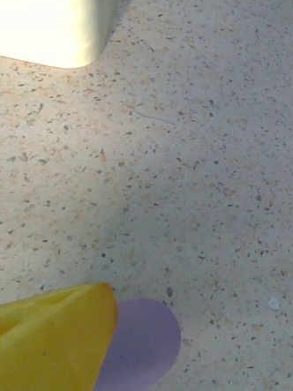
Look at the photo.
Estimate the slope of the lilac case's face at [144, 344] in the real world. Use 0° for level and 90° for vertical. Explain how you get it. Normal (right, down, forward): x=0.08, y=-0.37, z=-0.92
Up: x=0.06, y=-0.40, z=-0.92
Result: 2°
